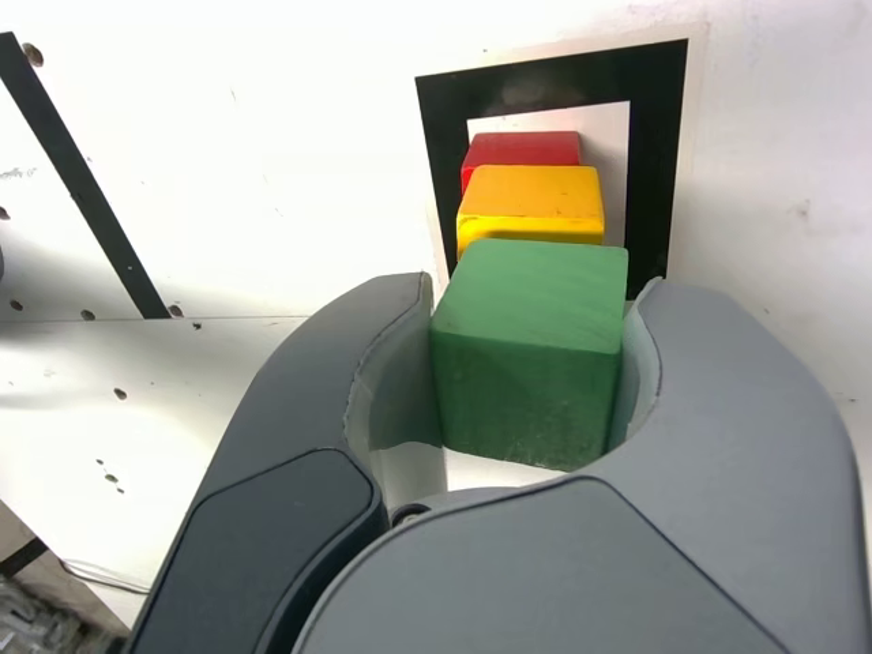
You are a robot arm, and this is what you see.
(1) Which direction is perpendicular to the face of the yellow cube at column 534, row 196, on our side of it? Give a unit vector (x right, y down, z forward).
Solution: (-0.08, -0.77, -0.63)
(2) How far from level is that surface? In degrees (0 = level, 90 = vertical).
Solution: 87°
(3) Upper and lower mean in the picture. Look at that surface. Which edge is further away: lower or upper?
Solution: upper
